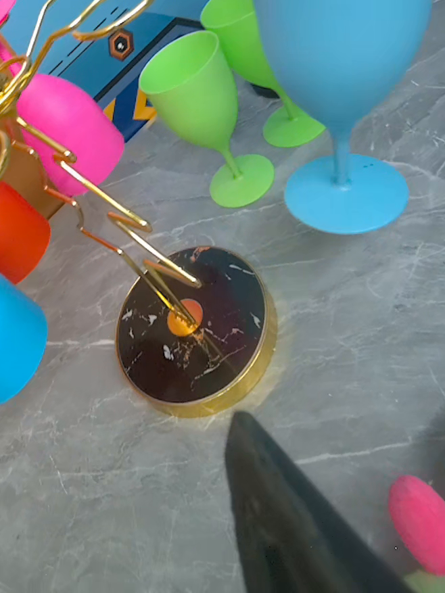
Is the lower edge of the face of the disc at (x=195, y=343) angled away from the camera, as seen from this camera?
No
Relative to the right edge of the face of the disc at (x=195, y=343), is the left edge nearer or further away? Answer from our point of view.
Further away
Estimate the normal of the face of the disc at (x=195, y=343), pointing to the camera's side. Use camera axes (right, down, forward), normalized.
(-0.37, -0.50, -0.78)
